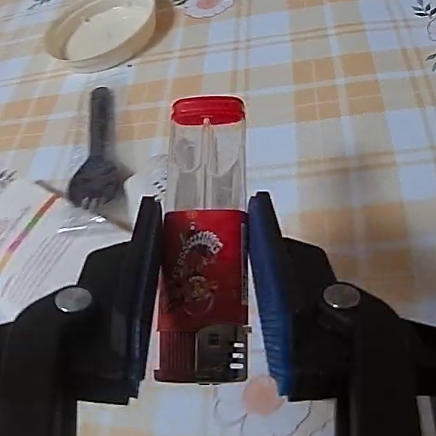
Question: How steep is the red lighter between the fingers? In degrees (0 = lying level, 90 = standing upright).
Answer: 11 degrees

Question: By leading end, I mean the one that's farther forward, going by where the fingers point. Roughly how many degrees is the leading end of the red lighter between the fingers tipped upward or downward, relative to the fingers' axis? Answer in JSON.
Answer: {"direction": "up", "degrees": 41}

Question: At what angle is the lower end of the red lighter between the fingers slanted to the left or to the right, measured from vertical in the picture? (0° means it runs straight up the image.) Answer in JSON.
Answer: {"direction": "none", "degrees": 0}

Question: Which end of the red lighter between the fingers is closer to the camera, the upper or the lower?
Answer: the lower end

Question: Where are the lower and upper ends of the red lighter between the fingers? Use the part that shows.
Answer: (203, 383) and (205, 96)

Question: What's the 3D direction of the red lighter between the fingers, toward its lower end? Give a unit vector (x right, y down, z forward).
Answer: [0.00, 0.94, -0.33]

